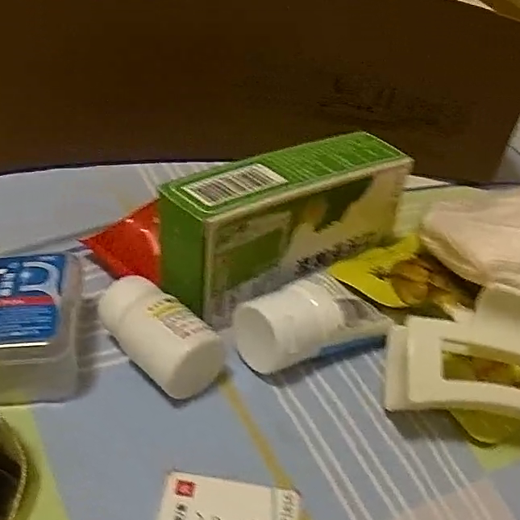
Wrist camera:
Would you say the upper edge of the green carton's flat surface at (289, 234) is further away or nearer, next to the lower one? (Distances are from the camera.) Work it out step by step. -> Normal (right, down, forward): x=0.65, y=0.48, z=-0.59
Result: Nearer
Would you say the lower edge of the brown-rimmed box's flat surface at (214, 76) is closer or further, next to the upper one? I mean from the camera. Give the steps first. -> Normal (right, down, forward): x=0.16, y=0.66, z=-0.73
Result: Further
